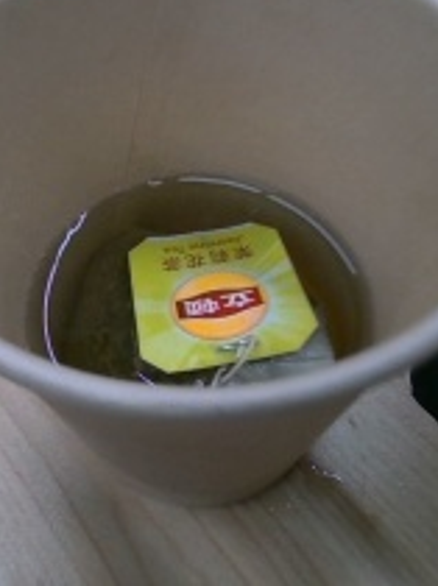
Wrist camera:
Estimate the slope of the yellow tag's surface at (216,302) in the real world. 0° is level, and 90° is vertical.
3°
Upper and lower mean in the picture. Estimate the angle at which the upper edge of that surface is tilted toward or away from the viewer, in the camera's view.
Away by 29°
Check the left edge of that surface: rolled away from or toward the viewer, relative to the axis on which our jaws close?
Away
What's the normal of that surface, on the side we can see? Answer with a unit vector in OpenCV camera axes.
(-0.02, -0.49, -0.87)
